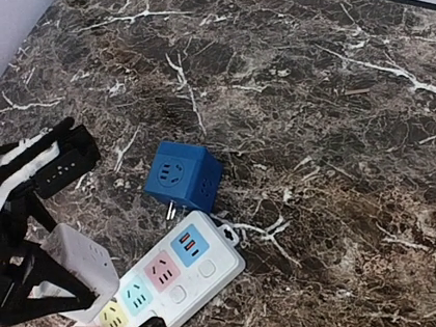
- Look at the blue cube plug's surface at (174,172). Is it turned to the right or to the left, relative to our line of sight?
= To the left
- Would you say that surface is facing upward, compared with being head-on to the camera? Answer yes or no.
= Yes
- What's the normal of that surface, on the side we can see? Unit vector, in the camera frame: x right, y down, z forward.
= (-0.33, -0.40, -0.85)
